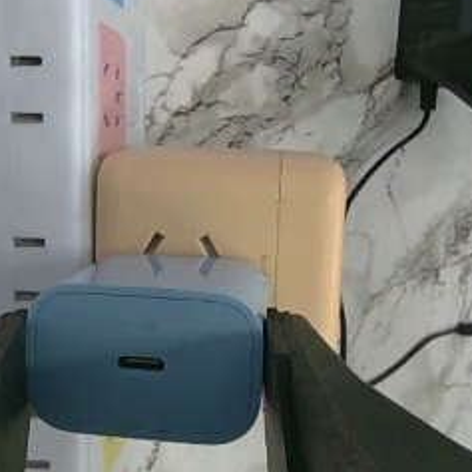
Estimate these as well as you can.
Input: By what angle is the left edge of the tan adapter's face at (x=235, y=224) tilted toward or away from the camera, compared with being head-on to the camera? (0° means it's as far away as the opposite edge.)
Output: Away by 2 degrees
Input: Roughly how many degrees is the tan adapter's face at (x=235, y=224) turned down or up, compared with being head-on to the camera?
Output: Down by 1 degree
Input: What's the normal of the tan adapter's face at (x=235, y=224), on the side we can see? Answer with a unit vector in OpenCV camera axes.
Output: [-0.03, 0.03, -1.00]
